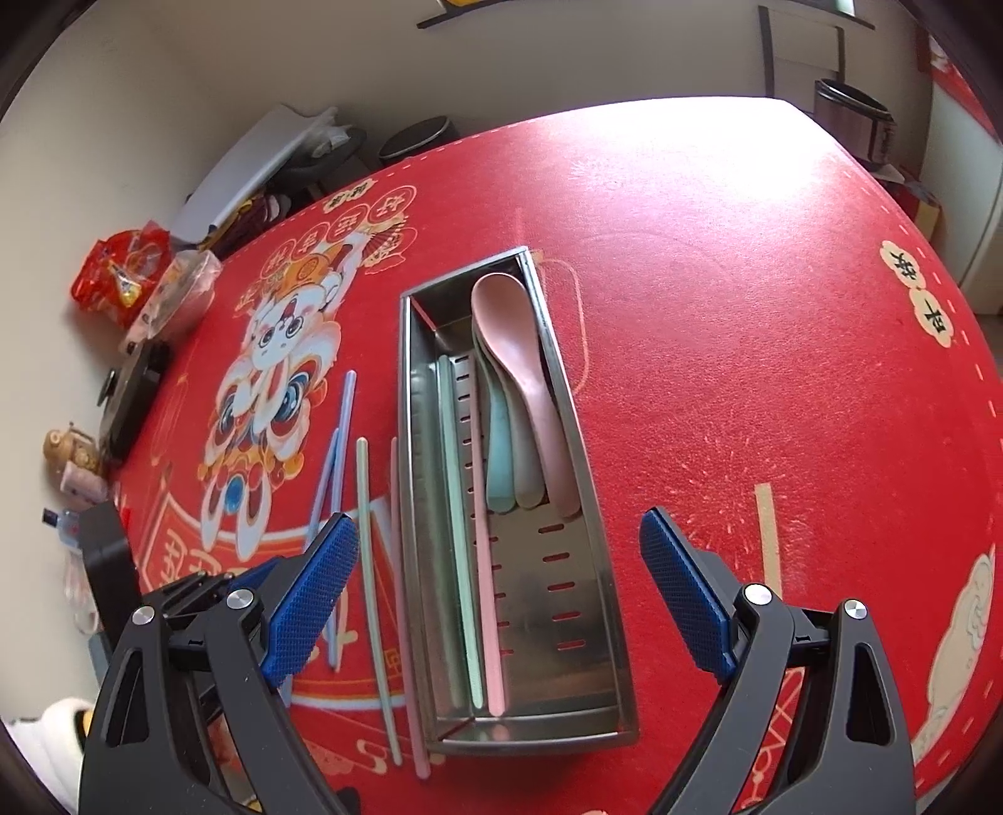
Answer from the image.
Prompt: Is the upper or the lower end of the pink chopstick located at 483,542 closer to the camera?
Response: Lower

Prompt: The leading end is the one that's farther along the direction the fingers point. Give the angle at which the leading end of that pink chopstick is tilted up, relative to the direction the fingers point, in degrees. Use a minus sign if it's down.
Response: 47

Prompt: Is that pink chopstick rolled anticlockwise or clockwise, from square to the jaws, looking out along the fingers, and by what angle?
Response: Anticlockwise by 6°

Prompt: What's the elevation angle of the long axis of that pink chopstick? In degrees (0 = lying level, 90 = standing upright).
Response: 0°

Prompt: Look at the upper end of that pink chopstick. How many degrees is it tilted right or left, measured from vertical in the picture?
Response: Left by 4°

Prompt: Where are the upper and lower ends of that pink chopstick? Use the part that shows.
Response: 471,364 and 497,716

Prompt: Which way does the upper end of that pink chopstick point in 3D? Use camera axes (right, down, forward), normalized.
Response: [-0.09, -0.86, 0.50]

